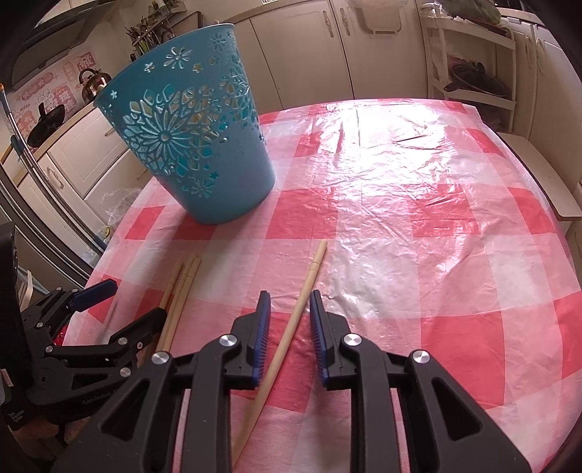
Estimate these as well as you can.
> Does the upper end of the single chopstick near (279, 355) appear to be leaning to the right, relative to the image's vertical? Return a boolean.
true
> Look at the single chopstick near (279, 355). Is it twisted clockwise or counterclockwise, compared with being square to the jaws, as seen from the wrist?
clockwise
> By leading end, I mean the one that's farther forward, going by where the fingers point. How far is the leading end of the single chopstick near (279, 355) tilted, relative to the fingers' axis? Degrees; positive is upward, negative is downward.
43
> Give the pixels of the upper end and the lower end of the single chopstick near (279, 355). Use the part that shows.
(325, 239) and (229, 464)
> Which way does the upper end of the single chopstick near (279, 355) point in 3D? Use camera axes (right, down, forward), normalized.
[0.36, -0.77, 0.52]
